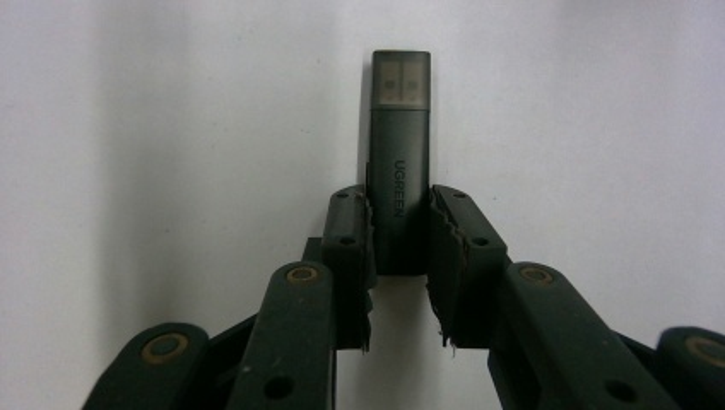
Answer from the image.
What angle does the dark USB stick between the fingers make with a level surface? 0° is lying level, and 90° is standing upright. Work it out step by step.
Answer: Ends: upper (397, 51); lower (401, 274)
Axis, lower to upper (right, down, forward): [-0.02, -1.00, -0.05]
Up: [-0.01, 0.05, -1.00]
Result: 0 degrees.
